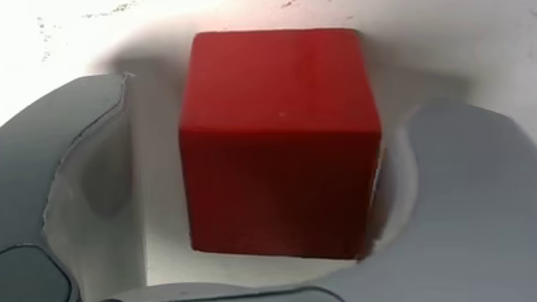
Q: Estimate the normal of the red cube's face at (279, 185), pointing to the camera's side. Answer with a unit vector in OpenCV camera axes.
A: x=-0.01, y=0.59, z=-0.81
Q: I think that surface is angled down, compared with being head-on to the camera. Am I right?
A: yes
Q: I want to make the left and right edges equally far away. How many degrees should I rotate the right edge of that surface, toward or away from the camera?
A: 0°
